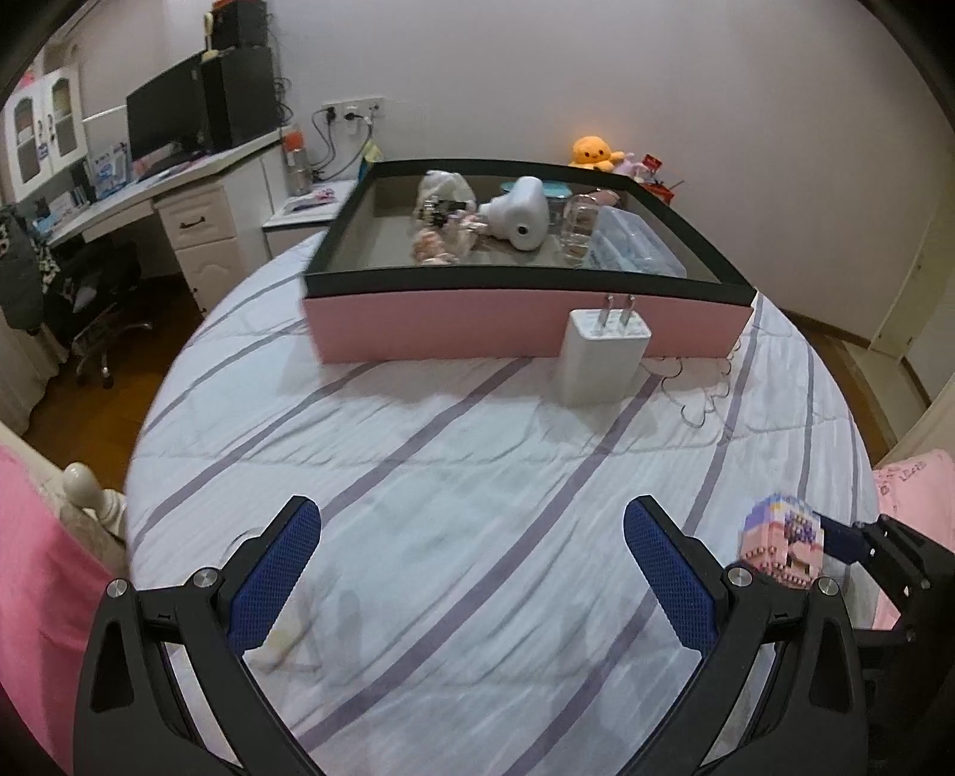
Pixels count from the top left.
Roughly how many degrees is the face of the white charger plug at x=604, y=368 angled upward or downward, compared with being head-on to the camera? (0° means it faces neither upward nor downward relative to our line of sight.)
down by 44°
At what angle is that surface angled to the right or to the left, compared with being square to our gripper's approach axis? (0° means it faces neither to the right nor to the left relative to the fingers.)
right by 3°
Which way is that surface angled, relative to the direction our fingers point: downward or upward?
down
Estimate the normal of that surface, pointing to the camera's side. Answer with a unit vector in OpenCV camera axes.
[0.06, 0.70, -0.71]
